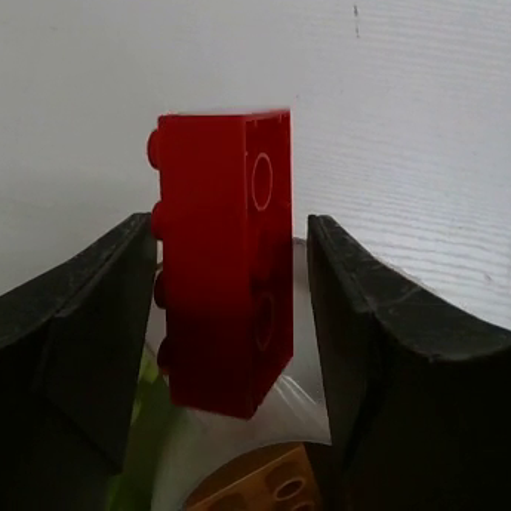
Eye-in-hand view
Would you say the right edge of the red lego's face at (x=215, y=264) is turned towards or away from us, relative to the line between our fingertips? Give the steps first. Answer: Normal (right, down, forward): (-0.31, 0.26, -0.91)
Line between the fingertips: (1.00, -0.01, 0.00)
Result: Towards.
